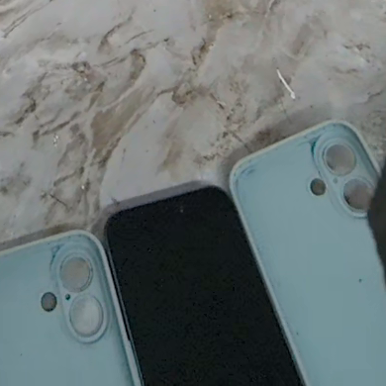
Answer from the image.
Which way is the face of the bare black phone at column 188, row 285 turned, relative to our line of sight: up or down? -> Up.
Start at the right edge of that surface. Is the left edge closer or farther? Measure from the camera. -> Closer.
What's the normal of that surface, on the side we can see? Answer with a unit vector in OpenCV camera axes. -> x=0.19, y=-0.38, z=-0.91
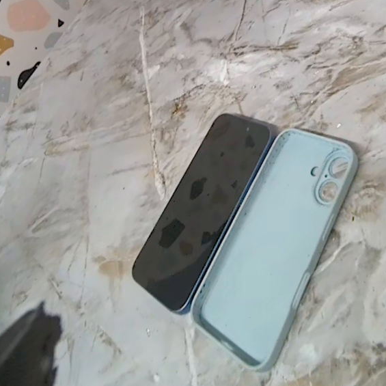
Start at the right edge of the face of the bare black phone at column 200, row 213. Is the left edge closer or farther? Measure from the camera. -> Farther.
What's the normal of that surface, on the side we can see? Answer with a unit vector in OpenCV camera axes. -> x=-0.60, y=-0.40, z=-0.69
